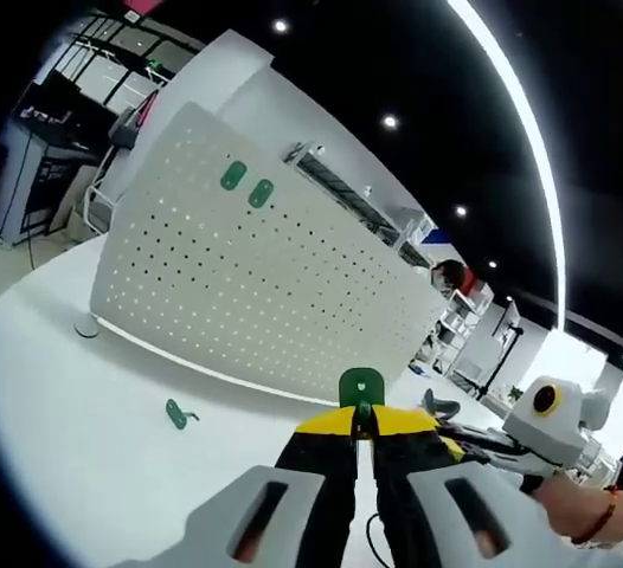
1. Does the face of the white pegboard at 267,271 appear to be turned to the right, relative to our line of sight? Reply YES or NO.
YES
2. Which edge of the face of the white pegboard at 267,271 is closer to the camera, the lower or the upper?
The upper edge
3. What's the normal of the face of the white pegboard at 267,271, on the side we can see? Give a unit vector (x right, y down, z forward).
(0.34, 0.33, -0.88)
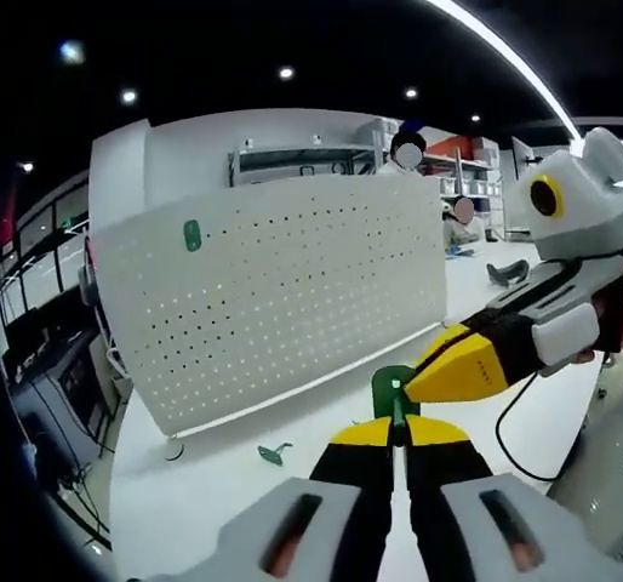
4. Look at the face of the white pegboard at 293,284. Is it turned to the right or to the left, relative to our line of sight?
To the right
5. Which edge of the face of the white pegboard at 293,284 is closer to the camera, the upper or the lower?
The upper edge
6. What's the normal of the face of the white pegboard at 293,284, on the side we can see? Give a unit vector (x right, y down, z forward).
(0.36, 0.17, -0.92)
